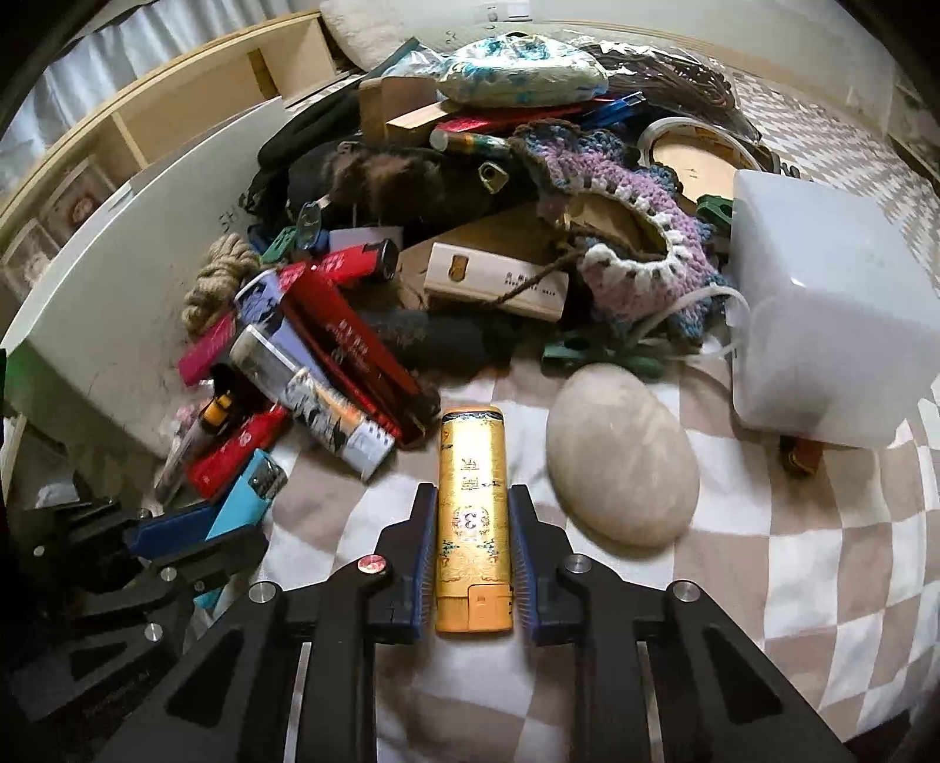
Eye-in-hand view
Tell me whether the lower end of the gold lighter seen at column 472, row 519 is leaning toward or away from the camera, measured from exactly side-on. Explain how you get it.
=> Ends: lower column 475, row 632; upper column 470, row 406
Axis, upper to lower (right, down, forward): (0.01, 0.85, -0.53)
Result: toward the camera
